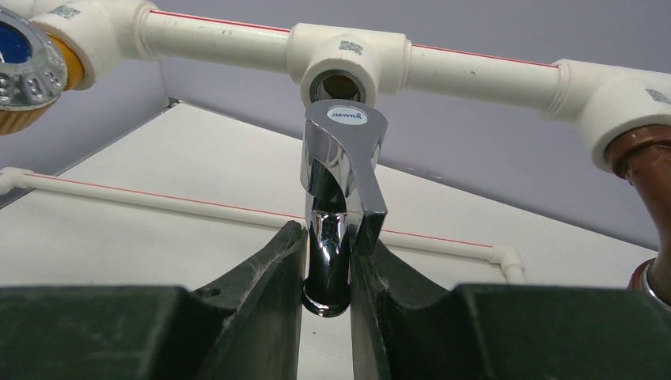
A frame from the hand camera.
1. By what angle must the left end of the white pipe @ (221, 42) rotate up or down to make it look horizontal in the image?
turn it 9 degrees down
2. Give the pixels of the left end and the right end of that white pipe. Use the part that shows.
(144, 30) and (289, 54)
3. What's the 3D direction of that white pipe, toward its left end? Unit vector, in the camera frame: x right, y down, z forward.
[-0.98, -0.19, 0.06]
